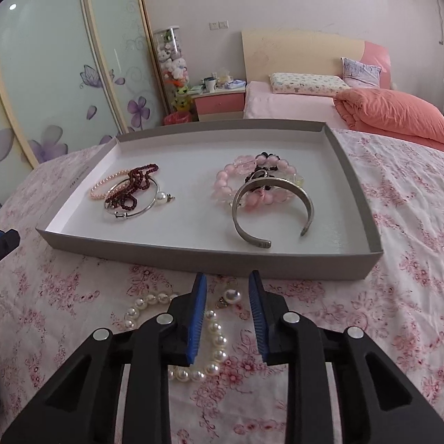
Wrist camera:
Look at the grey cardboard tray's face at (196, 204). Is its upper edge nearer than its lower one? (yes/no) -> no
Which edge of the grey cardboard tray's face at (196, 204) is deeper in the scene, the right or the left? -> the left edge
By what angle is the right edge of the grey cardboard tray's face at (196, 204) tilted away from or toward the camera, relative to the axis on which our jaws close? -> 8° toward the camera
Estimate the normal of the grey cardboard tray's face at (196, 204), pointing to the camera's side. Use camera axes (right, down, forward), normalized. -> x=-0.15, y=-0.65, z=-0.74
